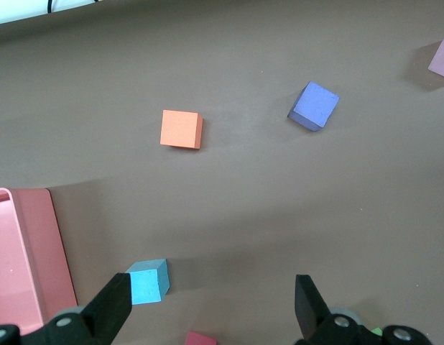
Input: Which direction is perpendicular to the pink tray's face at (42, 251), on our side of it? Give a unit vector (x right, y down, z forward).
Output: [0.97, -0.23, 0.01]
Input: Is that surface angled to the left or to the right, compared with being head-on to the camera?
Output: to the right
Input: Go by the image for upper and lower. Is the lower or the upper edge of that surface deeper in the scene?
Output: the upper edge
